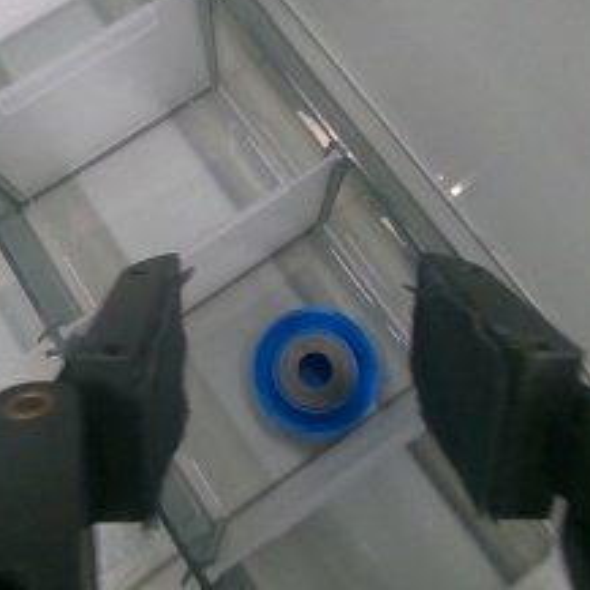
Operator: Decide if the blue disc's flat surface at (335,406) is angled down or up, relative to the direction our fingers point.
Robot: up
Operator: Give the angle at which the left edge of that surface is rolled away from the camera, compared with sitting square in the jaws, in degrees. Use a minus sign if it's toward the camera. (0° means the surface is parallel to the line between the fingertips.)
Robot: 1
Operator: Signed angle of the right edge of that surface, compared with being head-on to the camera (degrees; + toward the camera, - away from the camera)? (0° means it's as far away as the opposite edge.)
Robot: -7
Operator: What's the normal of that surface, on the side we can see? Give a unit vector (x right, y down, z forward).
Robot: (0.06, -0.13, -0.99)
